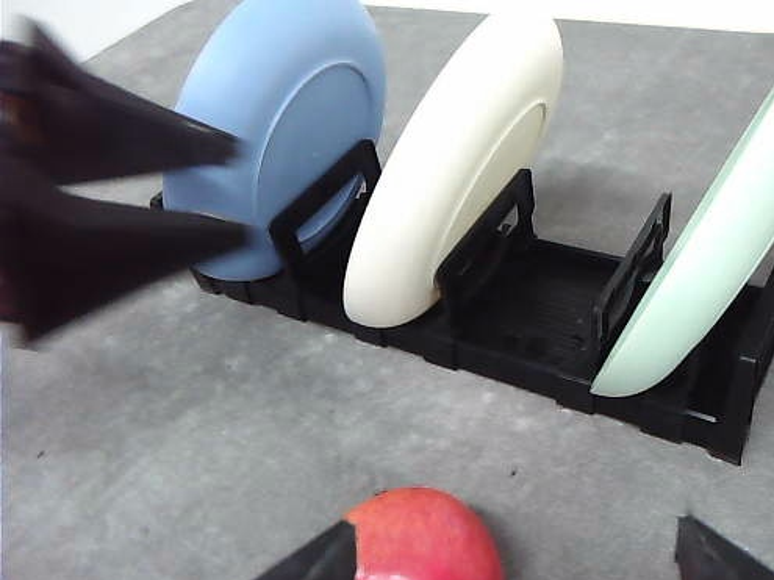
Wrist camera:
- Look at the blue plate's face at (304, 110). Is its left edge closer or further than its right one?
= Closer.
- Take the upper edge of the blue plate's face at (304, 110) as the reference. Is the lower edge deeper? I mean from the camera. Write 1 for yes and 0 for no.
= 1
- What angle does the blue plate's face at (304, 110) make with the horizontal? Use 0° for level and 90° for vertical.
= 69°.
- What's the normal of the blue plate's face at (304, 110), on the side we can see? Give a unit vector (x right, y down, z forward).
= [0.81, 0.49, -0.33]
